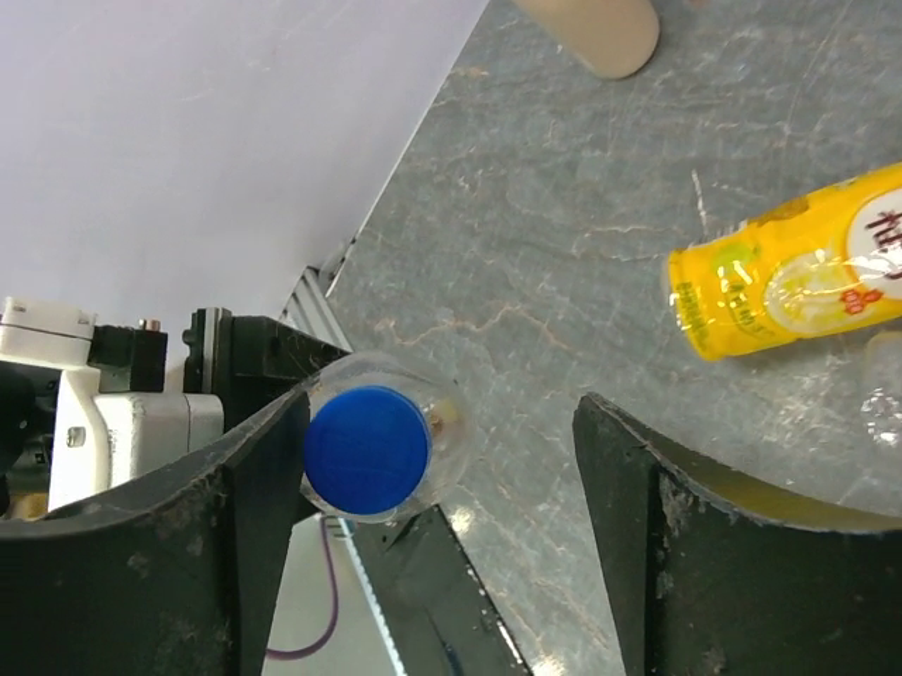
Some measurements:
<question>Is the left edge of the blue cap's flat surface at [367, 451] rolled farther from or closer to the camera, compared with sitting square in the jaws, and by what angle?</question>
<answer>0°</answer>
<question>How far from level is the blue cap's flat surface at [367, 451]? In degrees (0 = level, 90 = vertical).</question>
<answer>49°</answer>
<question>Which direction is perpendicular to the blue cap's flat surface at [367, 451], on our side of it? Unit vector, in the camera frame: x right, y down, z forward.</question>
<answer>(0.01, -0.01, -1.00)</answer>
